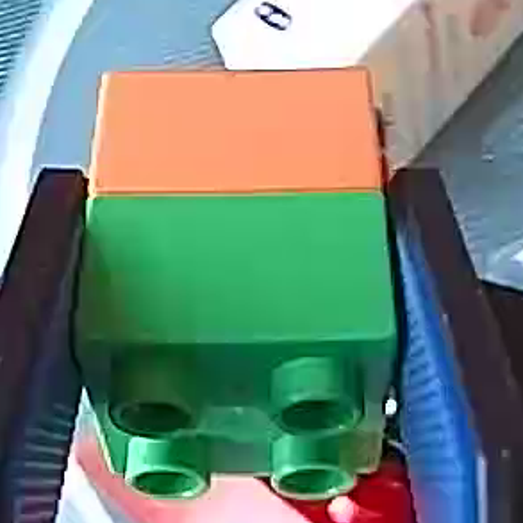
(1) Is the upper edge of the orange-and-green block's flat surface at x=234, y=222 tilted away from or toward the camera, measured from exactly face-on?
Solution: away from the camera
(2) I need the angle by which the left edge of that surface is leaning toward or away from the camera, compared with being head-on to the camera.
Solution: 1 deg away from the camera
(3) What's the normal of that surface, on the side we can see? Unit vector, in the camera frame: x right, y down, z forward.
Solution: x=0.00, y=-0.48, z=-0.88
